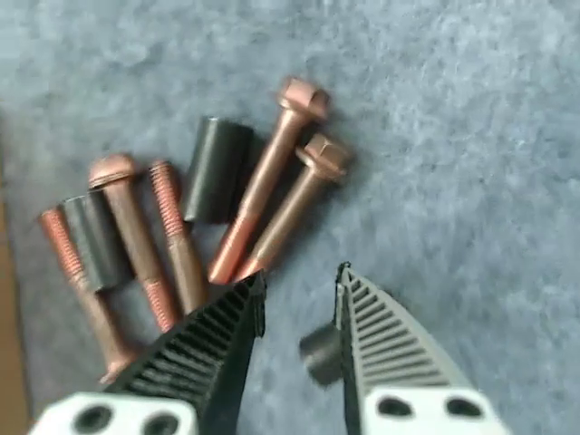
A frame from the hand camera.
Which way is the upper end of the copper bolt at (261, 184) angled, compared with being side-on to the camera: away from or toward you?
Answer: Toward me
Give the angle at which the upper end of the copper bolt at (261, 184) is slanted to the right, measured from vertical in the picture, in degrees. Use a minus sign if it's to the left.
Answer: 25
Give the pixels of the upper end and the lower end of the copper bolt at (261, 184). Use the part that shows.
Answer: (309, 83) and (215, 283)
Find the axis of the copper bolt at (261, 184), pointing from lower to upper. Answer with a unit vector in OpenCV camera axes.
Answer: x=0.43, y=-0.86, z=-0.26
